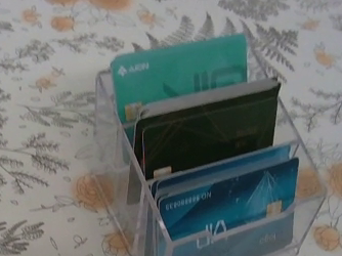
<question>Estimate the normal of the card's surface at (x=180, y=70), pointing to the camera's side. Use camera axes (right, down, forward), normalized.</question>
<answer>x=0.54, y=-0.03, z=-0.84</answer>
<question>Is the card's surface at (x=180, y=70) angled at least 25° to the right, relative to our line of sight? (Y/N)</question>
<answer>Y</answer>
